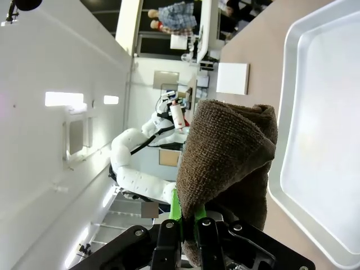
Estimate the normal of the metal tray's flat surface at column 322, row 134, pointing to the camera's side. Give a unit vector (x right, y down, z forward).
x=-0.99, y=-0.09, z=-0.07

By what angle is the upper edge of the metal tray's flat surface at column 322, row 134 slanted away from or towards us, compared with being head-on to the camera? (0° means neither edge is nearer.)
8° away

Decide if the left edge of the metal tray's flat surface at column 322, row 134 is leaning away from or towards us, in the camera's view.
away

